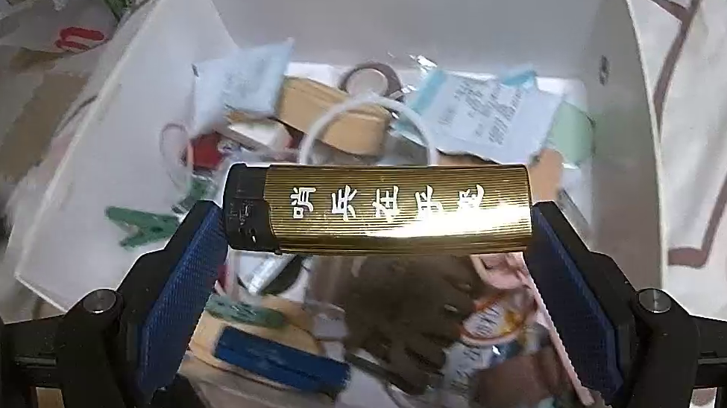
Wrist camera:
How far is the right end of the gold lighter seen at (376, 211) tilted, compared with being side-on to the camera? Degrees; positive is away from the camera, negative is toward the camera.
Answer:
-1
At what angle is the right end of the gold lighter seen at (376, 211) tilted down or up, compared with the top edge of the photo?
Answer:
0°
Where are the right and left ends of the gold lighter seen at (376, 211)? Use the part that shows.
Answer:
(531, 206) and (222, 207)
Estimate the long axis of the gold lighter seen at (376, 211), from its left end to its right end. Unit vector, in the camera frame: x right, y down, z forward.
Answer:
[1.00, 0.00, -0.05]
